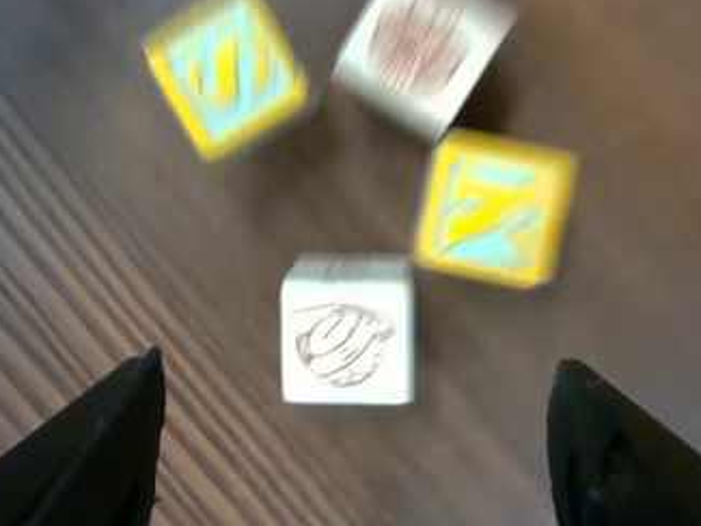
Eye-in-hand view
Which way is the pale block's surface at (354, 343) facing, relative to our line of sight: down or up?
down

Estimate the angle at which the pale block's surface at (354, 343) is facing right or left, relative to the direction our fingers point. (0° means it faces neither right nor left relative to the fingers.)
2 degrees left

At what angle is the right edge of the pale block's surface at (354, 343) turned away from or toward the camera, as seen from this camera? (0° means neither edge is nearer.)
2 degrees toward

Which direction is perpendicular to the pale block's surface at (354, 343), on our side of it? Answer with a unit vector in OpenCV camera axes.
[-0.04, 0.24, -0.97]

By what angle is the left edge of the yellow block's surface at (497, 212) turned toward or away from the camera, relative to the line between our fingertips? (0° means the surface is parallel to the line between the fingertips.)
4 degrees away

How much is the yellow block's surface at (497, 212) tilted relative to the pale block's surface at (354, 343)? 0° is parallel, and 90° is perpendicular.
3 degrees

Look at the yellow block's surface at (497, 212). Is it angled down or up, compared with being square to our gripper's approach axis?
up

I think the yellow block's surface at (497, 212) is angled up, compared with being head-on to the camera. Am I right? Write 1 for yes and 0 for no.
0

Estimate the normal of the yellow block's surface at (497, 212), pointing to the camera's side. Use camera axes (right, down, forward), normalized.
[-0.09, 0.21, -0.97]

